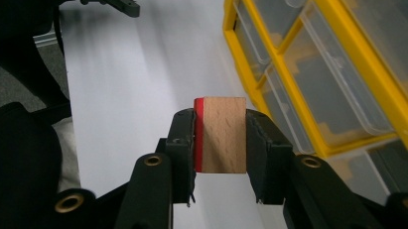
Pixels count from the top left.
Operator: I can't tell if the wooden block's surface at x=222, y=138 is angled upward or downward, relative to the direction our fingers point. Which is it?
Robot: up
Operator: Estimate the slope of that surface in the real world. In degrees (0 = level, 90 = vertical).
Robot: 13°
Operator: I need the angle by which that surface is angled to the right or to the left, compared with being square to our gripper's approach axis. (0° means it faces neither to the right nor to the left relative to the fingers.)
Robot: left by 2°
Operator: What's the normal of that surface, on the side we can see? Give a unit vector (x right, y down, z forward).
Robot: x=0.00, y=-0.10, z=-1.00
